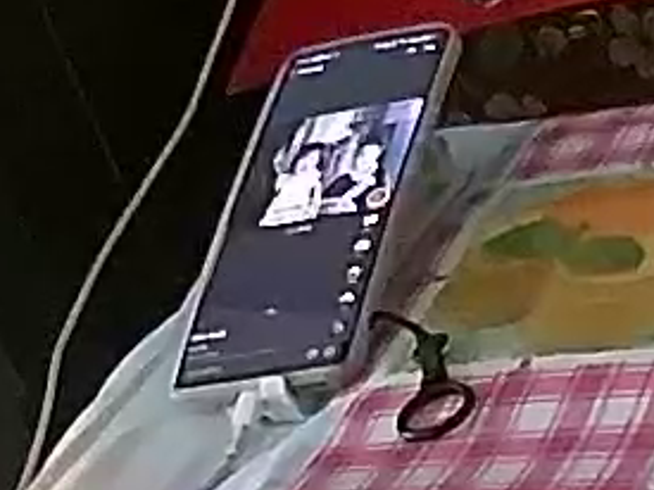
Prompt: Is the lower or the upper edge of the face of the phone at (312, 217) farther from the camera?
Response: upper

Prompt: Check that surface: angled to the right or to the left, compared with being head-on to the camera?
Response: left

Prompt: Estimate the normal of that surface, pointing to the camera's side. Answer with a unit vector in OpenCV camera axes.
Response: x=-0.44, y=-0.59, z=-0.68

